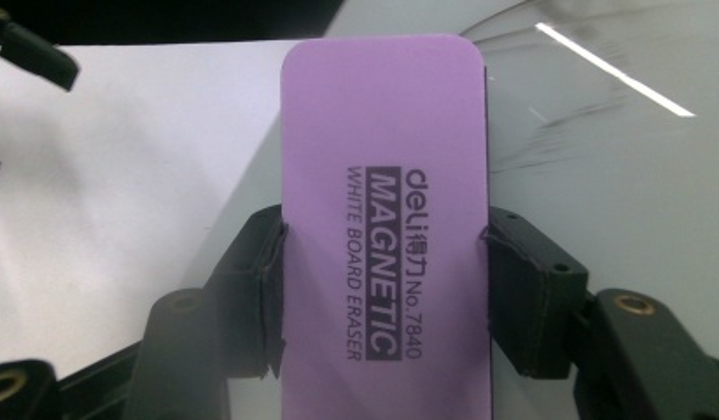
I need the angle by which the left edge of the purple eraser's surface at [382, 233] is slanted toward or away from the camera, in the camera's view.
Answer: 0 degrees
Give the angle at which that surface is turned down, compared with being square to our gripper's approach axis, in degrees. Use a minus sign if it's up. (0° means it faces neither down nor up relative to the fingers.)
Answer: -19
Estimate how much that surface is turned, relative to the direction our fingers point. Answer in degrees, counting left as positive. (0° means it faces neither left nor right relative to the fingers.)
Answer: 6
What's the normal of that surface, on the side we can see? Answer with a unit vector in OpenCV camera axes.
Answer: x=-0.07, y=-0.02, z=-1.00
